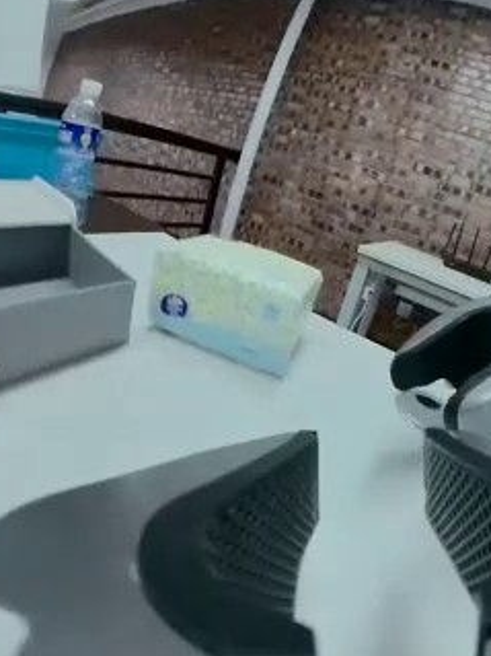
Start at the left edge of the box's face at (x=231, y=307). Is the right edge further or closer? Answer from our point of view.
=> Closer
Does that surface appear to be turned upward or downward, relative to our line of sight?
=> Down
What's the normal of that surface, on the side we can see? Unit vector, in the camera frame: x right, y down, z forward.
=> (-0.37, 0.40, -0.84)
